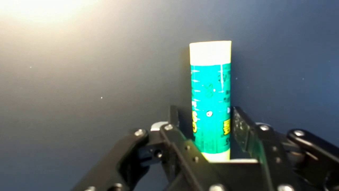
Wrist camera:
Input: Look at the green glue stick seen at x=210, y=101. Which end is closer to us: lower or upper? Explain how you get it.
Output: Ends: upper x=209, y=41; lower x=211, y=162
Axis, lower to upper (right, down, forward): x=-0.06, y=-0.97, z=-0.22
Result: upper
